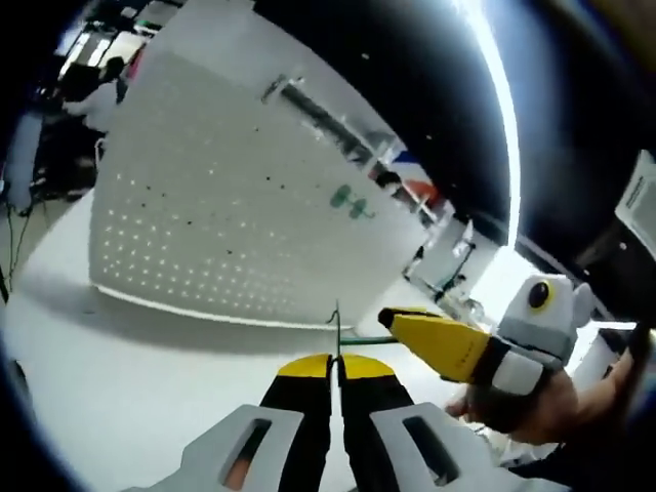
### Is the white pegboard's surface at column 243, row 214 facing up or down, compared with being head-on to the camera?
Down.

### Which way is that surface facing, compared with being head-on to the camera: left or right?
Right.

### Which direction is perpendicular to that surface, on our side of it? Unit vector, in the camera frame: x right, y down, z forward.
[0.47, 0.51, -0.72]

